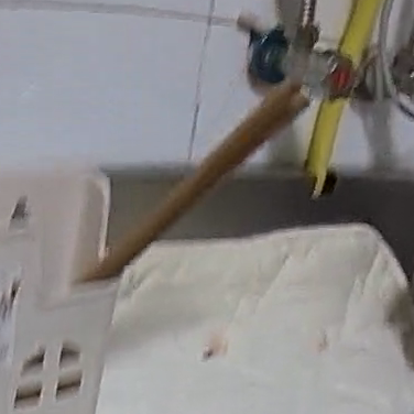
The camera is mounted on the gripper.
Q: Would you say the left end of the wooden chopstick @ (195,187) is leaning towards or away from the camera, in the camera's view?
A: away from the camera
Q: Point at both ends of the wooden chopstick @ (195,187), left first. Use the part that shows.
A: (89,288) and (302,88)
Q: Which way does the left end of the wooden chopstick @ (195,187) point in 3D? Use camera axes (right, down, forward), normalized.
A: (-0.72, 0.67, 0.20)
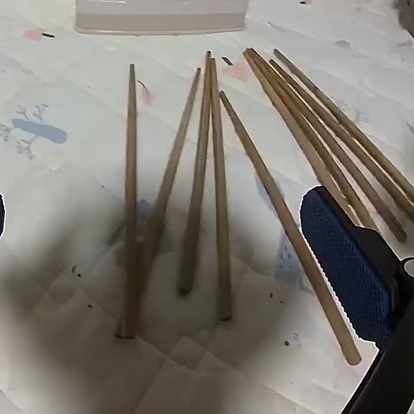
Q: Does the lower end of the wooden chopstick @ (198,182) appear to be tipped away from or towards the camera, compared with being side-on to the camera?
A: towards the camera
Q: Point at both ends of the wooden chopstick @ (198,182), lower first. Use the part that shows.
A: (183,295) and (209,69)
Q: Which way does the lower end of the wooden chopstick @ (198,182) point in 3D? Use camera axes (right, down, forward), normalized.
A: (-0.07, 0.85, -0.53)
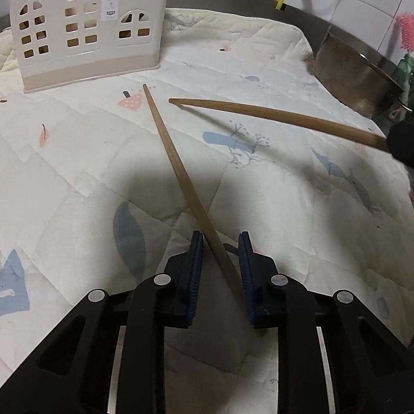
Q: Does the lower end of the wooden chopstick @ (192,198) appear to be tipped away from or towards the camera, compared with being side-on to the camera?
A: towards the camera
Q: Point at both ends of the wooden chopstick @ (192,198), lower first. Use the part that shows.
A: (248,308) and (143,84)
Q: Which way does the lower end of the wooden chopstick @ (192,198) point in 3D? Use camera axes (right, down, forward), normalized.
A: (0.41, 0.83, -0.38)
